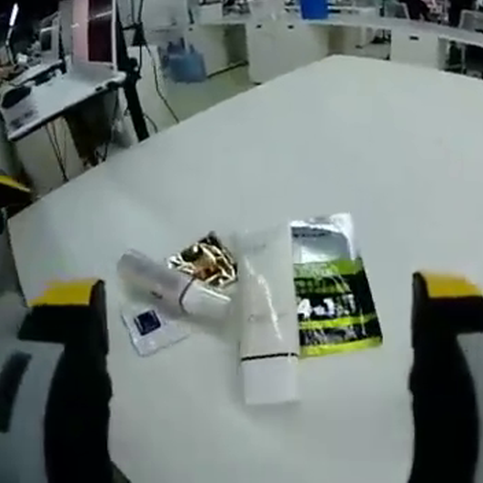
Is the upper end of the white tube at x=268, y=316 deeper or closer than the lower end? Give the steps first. Ends: upper x=263, y=226; lower x=272, y=403
Axis, lower to upper (right, down, forward): (0.02, -0.72, 0.69)
Result: Deeper
